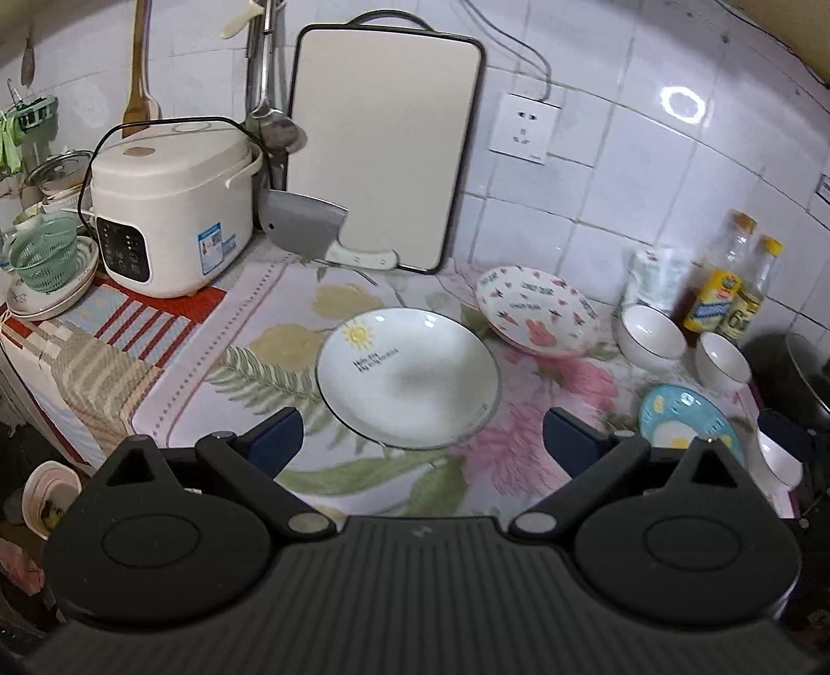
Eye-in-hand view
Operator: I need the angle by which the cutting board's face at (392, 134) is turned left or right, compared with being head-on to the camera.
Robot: 13 degrees left.
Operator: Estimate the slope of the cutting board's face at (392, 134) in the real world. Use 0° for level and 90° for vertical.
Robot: 81 degrees.
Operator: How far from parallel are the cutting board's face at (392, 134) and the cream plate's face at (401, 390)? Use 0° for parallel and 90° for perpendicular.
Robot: 81 degrees.
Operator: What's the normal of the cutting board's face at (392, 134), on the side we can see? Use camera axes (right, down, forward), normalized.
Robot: x=-0.18, y=0.57, z=-0.80
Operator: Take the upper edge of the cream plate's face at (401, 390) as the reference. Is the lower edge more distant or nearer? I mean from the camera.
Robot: Nearer.
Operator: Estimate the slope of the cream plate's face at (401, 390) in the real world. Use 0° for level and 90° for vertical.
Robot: 1 degree.
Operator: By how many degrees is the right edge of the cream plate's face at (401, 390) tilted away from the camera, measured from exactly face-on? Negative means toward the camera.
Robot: 7
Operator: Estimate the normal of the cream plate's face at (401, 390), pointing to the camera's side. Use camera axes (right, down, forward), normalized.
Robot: x=0.13, y=-0.70, z=-0.71
